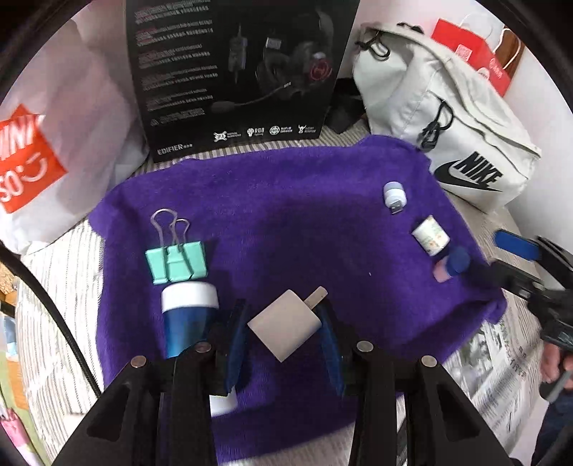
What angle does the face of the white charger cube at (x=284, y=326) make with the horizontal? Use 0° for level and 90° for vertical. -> 4 degrees
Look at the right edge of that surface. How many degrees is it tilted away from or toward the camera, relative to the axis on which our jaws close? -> away by 3 degrees
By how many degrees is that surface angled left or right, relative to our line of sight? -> right by 4 degrees
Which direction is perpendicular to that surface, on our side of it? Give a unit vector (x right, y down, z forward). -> [0.08, -0.52, -0.85]
